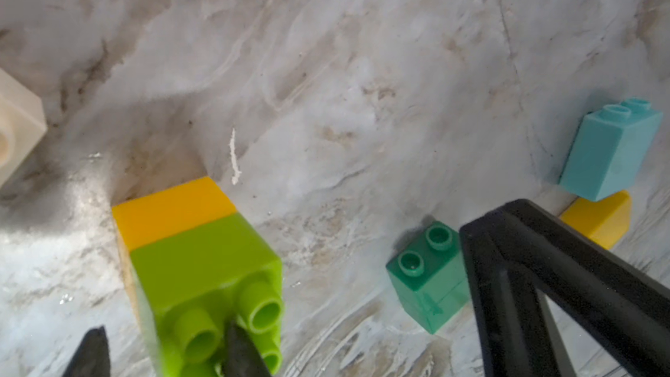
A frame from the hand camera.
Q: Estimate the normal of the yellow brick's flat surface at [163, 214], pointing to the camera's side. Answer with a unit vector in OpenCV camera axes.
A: [0.12, -0.80, -0.59]
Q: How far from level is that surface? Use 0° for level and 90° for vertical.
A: 87°
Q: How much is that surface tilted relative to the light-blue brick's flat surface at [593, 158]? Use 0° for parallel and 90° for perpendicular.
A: 89°
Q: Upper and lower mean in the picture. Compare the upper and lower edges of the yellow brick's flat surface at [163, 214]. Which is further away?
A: The upper edge
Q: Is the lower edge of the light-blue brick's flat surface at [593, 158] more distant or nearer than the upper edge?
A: More distant
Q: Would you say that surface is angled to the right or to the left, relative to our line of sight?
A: To the left
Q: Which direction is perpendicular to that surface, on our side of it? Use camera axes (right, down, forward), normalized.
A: [-0.75, 0.29, -0.59]
